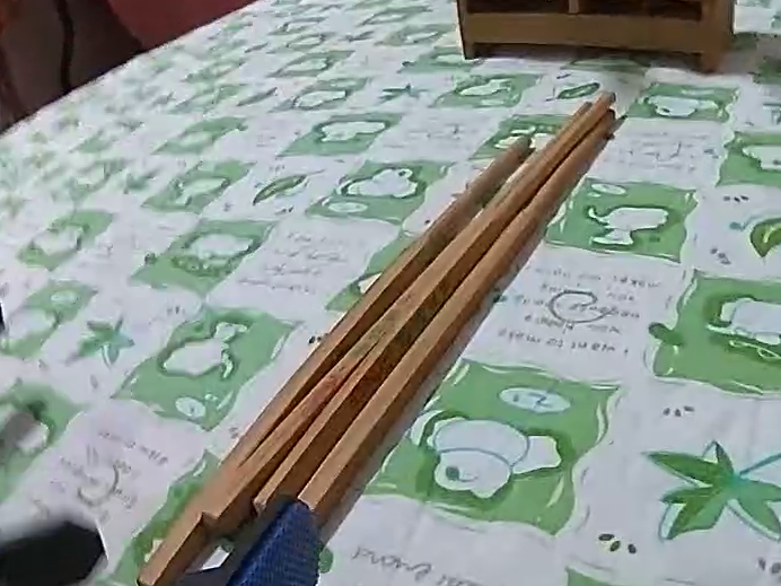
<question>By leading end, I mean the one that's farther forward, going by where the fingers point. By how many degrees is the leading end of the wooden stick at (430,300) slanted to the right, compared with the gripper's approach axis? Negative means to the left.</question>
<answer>20</answer>
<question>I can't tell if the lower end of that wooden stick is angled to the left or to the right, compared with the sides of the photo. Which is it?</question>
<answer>left</answer>
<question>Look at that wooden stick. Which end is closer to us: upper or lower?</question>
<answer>the lower end</answer>
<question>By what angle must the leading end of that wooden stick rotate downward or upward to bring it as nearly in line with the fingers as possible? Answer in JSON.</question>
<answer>{"turn": "down", "degrees": 24}</answer>
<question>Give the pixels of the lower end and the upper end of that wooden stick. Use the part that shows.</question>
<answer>(263,514) and (608,93)</answer>
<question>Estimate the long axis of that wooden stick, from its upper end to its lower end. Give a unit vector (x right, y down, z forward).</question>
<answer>[-0.53, 0.58, -0.62]</answer>
